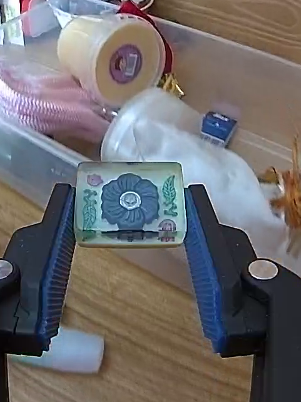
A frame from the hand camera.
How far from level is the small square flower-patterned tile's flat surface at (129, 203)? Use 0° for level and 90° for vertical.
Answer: 18°
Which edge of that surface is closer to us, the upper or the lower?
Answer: the lower edge
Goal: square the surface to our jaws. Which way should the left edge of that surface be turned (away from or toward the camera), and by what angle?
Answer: turn it 6° toward the camera
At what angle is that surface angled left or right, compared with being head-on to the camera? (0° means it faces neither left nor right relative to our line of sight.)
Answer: 6° left
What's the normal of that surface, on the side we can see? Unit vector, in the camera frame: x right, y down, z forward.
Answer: [-0.04, -0.36, -0.93]
